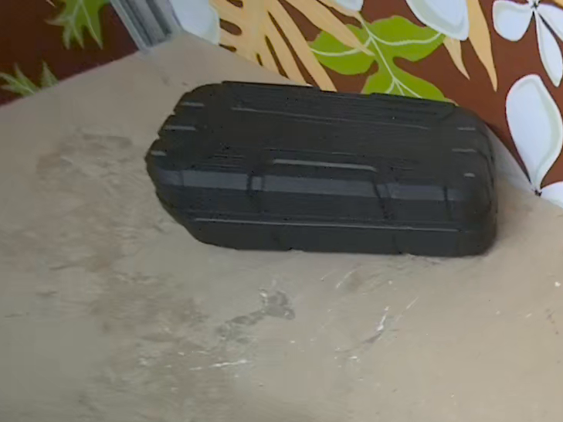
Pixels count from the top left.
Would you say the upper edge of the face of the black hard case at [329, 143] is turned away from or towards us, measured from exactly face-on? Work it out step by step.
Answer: Normal (right, down, forward): [-0.30, -0.77, -0.57]
Result: Away.
